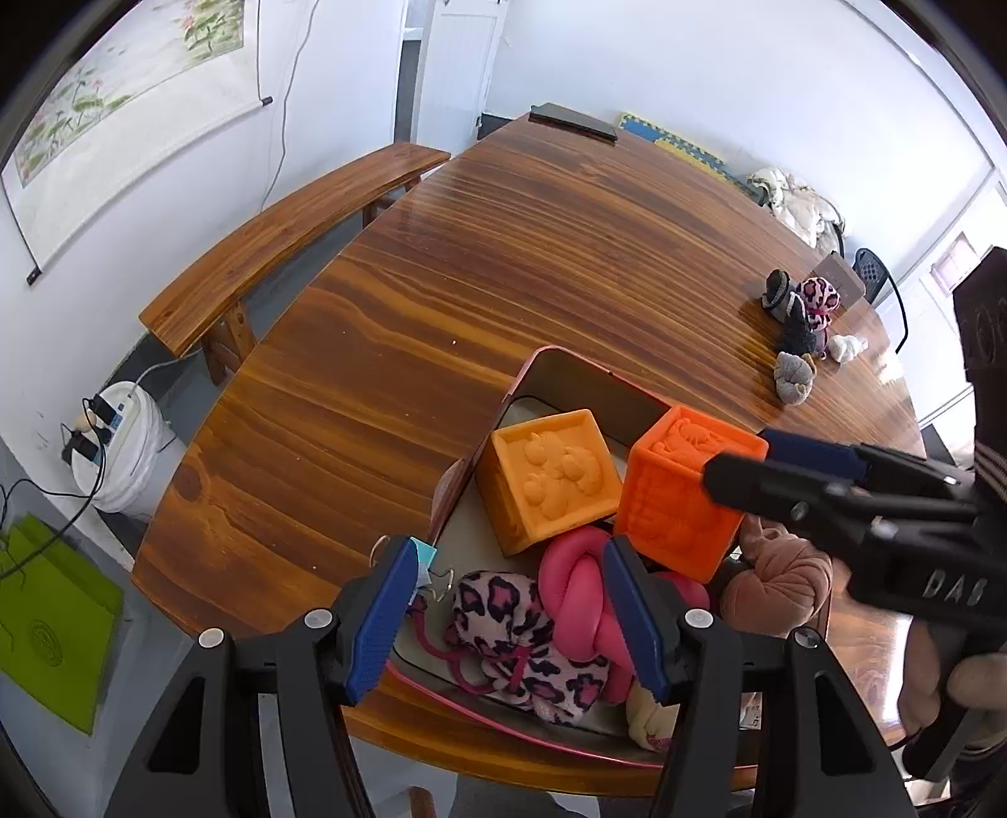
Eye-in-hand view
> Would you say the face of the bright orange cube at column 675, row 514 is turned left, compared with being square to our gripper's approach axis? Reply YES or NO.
YES
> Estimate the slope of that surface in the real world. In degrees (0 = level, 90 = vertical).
61°
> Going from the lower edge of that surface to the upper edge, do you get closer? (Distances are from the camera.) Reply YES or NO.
YES
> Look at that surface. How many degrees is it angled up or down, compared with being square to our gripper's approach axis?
down by 8°
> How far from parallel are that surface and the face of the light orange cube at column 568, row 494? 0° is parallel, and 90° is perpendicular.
59°
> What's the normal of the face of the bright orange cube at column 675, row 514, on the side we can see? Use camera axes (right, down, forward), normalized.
(-0.48, 0.27, -0.84)
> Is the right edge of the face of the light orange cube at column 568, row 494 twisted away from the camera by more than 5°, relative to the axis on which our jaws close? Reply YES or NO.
YES
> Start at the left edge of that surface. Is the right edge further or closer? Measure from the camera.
further
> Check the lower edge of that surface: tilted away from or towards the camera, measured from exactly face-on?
towards the camera
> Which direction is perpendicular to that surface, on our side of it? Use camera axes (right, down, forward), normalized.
(0.23, -0.40, -0.89)
